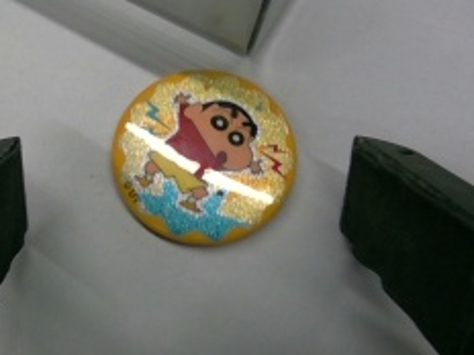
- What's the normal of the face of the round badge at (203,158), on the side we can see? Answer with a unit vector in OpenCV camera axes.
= [0.11, -0.23, -0.97]
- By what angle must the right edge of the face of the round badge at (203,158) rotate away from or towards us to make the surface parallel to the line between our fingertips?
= turn it away from us by 5°
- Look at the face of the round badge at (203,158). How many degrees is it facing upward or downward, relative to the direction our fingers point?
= upward by 37°
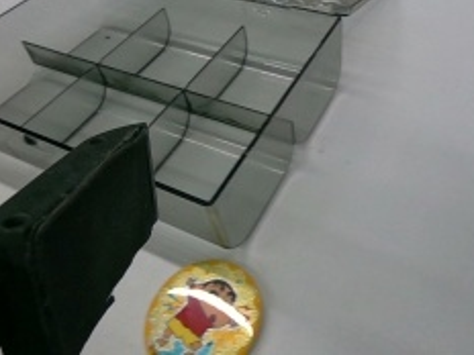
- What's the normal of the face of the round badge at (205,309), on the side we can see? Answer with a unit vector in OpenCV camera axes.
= [-0.22, -0.55, -0.80]
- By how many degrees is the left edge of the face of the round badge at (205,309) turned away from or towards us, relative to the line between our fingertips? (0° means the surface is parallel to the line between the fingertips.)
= away from us by 5°
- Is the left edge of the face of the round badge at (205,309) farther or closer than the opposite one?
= farther
